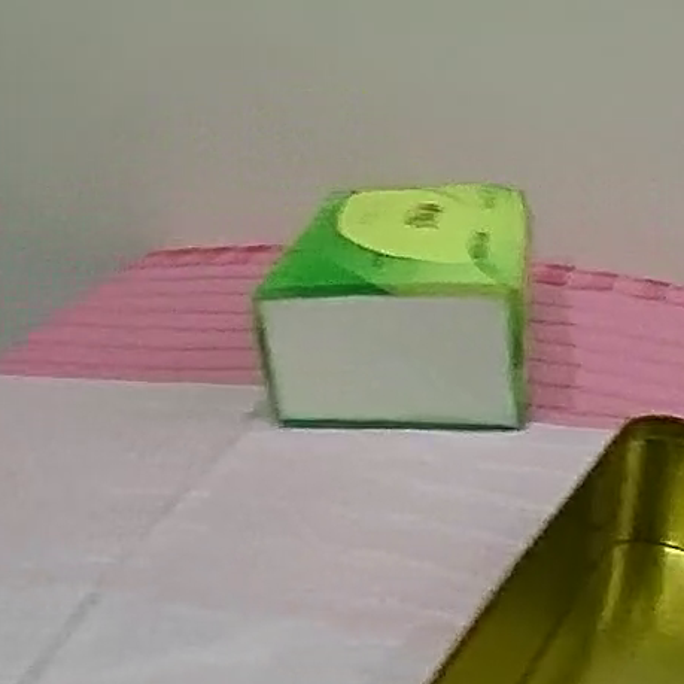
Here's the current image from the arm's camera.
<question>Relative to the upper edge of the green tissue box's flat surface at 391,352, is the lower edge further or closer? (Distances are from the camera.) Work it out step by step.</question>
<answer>Normal (right, down, forward): x=-0.18, y=0.40, z=-0.90
Result: further</answer>
